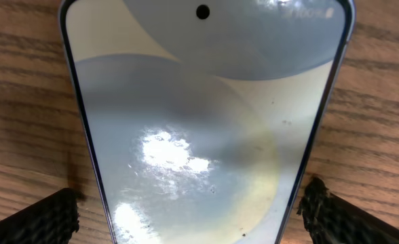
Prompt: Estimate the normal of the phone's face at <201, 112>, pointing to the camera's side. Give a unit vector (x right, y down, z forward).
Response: x=0.04, y=0.47, z=-0.88

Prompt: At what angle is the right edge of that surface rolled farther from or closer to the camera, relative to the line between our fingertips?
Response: 1 deg closer

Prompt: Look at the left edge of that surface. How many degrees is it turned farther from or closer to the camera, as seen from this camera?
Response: 3 deg closer

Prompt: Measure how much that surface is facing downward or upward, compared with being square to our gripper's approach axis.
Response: 2 deg down

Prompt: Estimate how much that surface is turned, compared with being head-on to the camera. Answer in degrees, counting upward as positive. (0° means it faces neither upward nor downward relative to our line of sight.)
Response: -26

